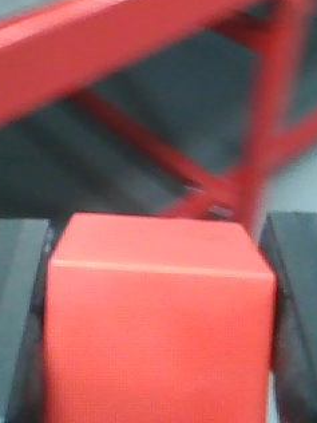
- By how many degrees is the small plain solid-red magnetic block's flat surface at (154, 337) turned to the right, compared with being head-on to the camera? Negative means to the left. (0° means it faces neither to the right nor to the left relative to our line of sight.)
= -2
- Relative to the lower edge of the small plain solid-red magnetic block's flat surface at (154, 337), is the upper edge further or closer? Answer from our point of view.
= closer
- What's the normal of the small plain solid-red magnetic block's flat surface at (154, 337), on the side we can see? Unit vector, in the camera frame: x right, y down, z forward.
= [-0.02, 0.27, -0.96]
